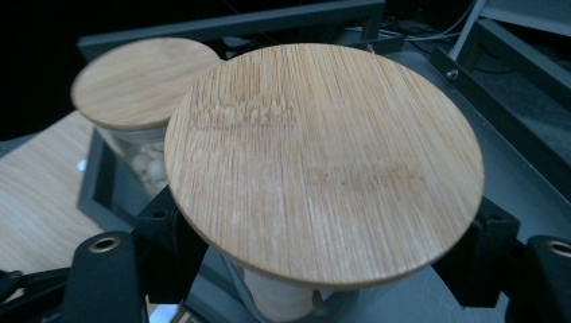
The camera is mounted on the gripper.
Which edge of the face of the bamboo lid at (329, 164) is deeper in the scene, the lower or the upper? Upper
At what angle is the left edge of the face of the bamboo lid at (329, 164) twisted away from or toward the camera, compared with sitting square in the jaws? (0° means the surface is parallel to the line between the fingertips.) 0 degrees
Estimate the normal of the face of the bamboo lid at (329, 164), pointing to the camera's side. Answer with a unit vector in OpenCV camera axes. (0.01, -0.60, -0.80)
